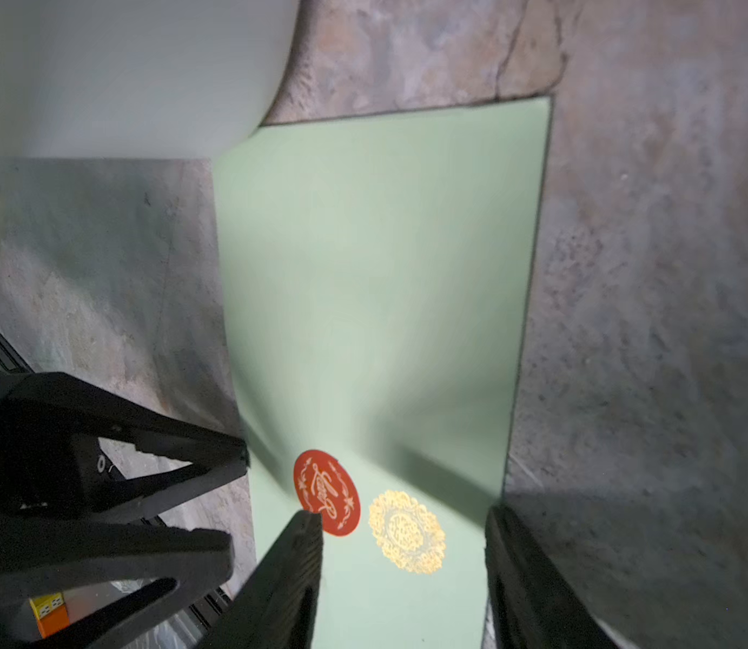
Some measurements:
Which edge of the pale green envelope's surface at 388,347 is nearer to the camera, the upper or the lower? Upper
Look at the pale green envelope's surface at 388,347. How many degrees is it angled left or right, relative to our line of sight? 33° left
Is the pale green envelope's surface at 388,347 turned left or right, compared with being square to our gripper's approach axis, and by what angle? 30° left
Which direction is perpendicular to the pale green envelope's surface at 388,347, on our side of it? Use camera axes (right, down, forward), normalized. (-0.55, 0.27, -0.79)
